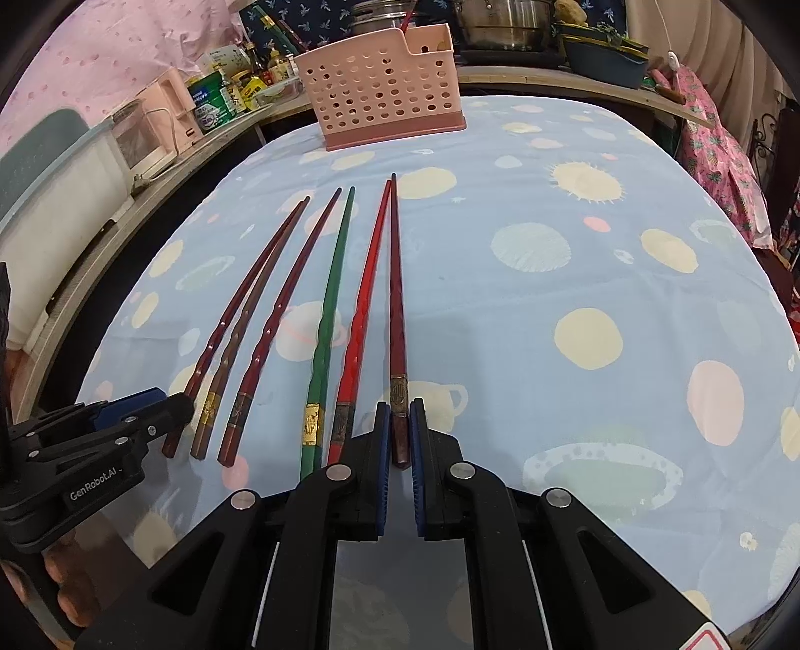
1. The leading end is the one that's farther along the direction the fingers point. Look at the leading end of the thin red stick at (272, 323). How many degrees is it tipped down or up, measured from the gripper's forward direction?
42 degrees up
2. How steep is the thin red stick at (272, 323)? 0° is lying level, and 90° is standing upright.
0 degrees
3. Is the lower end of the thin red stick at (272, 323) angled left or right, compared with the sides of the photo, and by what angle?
23 degrees left
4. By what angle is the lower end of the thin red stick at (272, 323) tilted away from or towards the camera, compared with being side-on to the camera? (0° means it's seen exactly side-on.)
37 degrees towards
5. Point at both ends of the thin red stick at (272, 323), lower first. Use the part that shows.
(224, 465) and (341, 188)
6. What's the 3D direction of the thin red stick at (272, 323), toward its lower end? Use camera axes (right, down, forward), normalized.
[-0.14, 0.81, -0.57]
